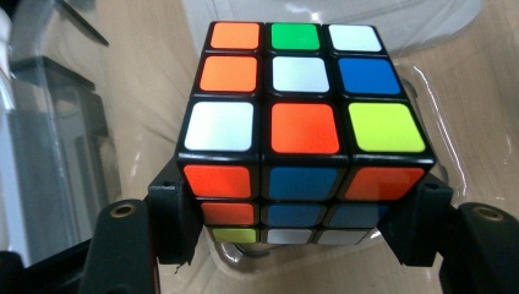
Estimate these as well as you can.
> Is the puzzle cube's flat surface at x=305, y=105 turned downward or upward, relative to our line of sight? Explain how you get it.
Normal (right, down, forward): [0.01, -0.55, -0.83]
Result: upward
